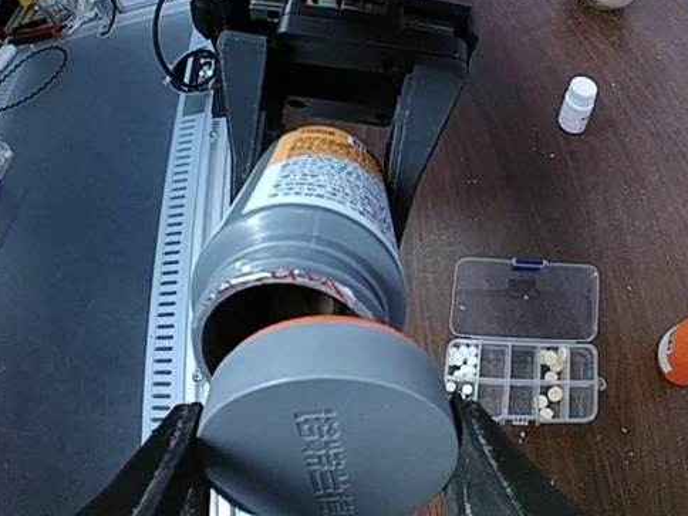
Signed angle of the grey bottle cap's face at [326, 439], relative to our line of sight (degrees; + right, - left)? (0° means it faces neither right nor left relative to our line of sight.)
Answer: 0
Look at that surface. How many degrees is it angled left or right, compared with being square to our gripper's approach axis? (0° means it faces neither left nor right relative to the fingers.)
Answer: 0 degrees.
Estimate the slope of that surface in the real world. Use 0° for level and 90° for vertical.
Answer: 50 degrees.
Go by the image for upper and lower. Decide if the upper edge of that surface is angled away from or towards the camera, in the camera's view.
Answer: Towards the camera.
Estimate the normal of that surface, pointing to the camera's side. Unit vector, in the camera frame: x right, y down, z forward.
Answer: [0.03, 0.40, -0.92]
